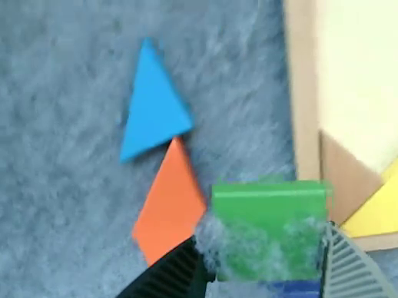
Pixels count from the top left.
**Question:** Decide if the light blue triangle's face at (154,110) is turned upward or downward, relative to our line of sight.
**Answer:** Downward.

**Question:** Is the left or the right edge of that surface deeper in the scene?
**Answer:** The left edge.

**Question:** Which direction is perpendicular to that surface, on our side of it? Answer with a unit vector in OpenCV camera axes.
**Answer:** (-0.16, 0.35, -0.92)

